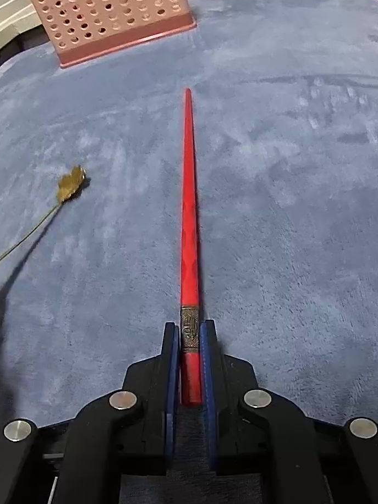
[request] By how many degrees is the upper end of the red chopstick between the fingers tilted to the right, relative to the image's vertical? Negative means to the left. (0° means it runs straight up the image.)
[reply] 0
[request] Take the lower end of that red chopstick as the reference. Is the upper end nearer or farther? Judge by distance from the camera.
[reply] farther
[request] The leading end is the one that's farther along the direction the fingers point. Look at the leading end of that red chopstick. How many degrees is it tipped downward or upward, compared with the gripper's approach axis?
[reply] upward by 35°
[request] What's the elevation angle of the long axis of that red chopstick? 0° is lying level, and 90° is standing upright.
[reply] 5°
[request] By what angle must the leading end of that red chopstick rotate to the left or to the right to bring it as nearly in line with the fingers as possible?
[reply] turn it to the right by 1°
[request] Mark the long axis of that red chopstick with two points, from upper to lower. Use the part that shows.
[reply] (188, 88) and (191, 405)
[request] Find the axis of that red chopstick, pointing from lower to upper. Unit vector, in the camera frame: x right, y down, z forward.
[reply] (0.00, -0.77, 0.64)
